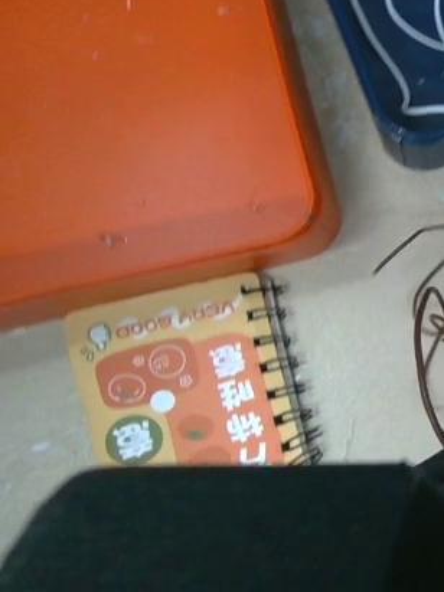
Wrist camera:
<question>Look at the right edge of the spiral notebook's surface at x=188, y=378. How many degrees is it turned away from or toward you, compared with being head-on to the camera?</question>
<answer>toward by 21 degrees</answer>
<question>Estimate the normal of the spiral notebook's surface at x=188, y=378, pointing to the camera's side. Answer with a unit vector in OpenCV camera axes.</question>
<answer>(-0.32, -0.03, -0.95)</answer>
